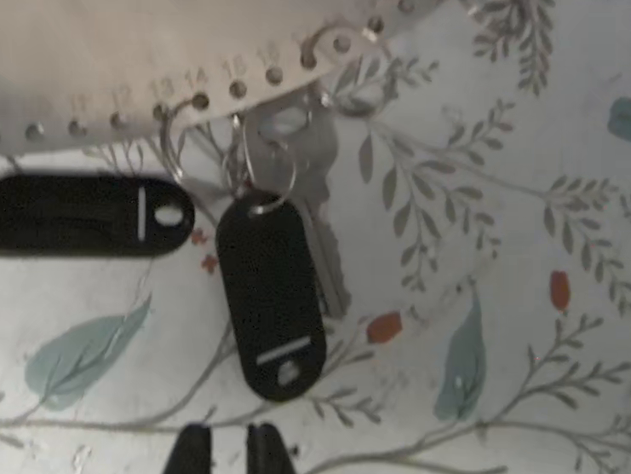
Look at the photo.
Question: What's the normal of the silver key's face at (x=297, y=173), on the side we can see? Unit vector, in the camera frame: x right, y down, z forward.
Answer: x=0.30, y=0.13, z=-0.95

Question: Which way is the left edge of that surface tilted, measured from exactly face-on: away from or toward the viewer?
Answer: Toward

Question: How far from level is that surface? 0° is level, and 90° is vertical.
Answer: 0°

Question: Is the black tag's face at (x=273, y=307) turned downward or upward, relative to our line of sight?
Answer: Down

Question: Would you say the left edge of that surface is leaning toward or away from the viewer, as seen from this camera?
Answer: Toward

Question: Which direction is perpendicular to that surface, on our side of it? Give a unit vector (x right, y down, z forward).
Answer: x=0.37, y=0.19, z=-0.91

